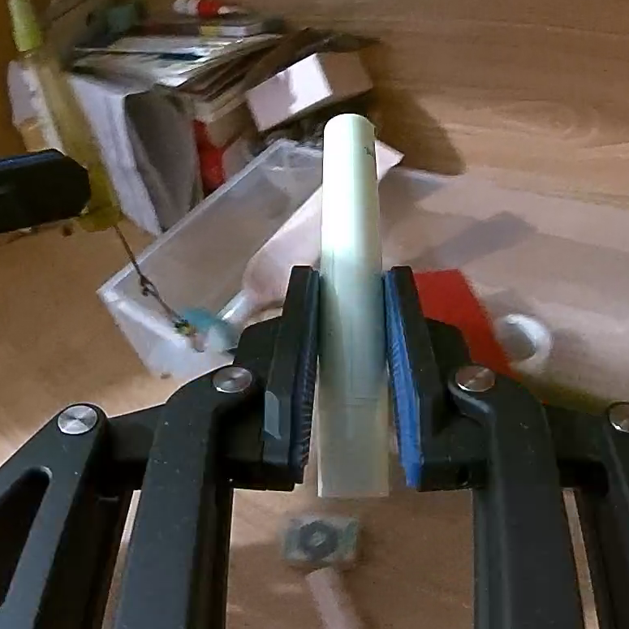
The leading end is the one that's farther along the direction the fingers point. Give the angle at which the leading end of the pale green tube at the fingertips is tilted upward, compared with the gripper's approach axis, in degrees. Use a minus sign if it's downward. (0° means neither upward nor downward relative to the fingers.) 37
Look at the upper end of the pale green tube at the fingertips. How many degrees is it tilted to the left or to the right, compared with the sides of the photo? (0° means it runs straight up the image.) left by 1 degree
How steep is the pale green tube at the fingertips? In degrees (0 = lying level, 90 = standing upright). 20 degrees
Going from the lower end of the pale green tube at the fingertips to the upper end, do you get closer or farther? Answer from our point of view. farther
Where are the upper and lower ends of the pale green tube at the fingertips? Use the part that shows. (349, 114) and (354, 498)
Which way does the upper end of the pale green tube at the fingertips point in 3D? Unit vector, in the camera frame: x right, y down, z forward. x=0.02, y=-0.94, z=0.35
